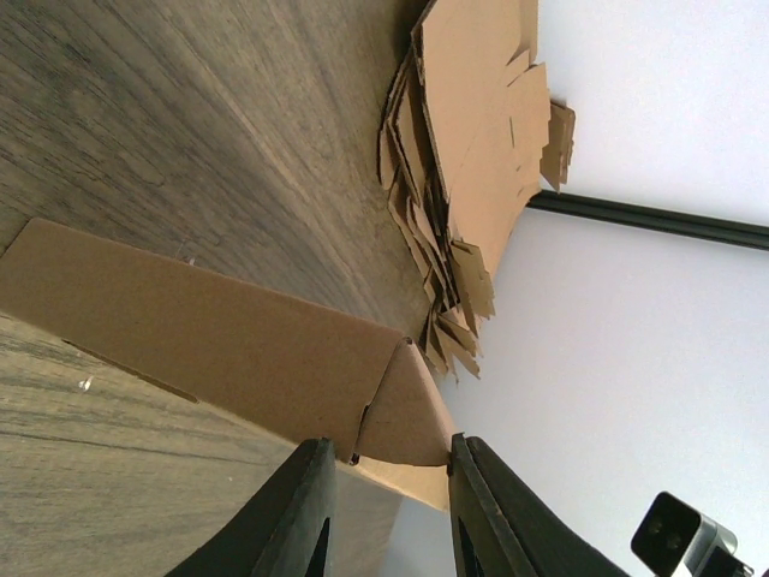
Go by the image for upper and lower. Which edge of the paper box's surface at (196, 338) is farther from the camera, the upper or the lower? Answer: upper
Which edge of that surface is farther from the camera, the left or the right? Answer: left
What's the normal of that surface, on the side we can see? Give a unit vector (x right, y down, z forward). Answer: (-0.25, -0.42, -0.87)
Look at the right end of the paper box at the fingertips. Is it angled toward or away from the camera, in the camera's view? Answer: toward
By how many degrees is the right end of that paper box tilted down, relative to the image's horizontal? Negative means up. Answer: 22
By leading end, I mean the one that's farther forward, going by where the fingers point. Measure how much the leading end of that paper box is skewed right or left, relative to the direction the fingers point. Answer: left by 64°
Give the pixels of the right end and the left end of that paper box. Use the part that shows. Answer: (468, 439) and (2, 255)
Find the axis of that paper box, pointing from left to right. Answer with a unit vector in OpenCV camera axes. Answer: (0.89, 0.26, -0.36)
